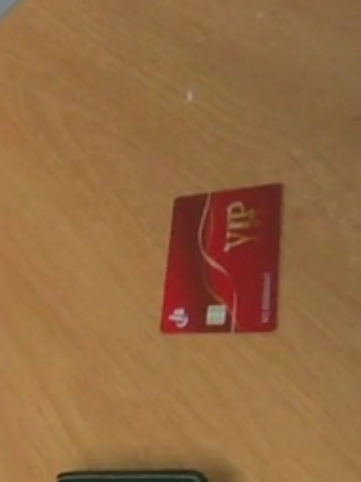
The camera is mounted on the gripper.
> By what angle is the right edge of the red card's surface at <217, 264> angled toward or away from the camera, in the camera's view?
21° toward the camera
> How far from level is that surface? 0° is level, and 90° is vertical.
0°
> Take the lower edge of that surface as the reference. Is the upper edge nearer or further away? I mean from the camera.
further away
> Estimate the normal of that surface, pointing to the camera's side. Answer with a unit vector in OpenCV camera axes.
[-0.35, -0.47, -0.81]
